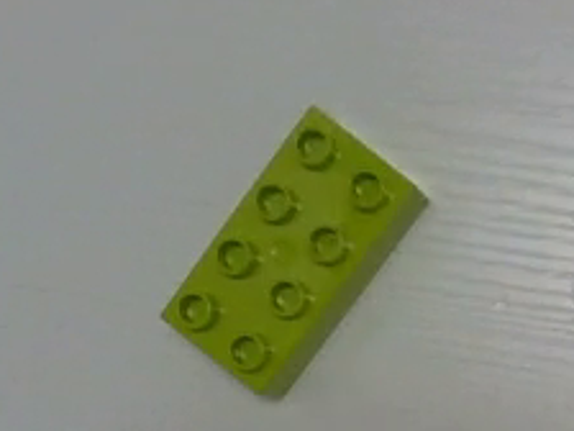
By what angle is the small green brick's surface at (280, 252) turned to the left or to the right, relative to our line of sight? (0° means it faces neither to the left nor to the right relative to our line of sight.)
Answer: left by 22°
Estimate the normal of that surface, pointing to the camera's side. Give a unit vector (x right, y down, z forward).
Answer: [-0.37, -0.16, -0.92]
